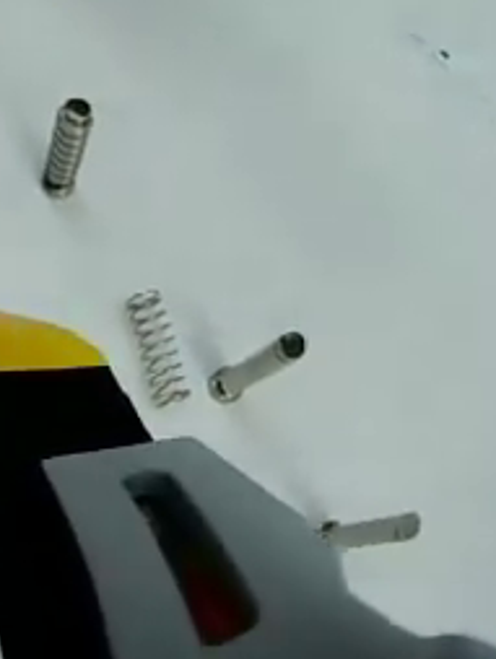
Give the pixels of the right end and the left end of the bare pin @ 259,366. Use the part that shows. 305,339 and 211,392
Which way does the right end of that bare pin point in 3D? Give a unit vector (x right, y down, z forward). [0.45, -0.31, -0.84]
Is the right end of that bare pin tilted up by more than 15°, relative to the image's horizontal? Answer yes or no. yes
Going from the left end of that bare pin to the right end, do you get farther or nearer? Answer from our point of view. nearer
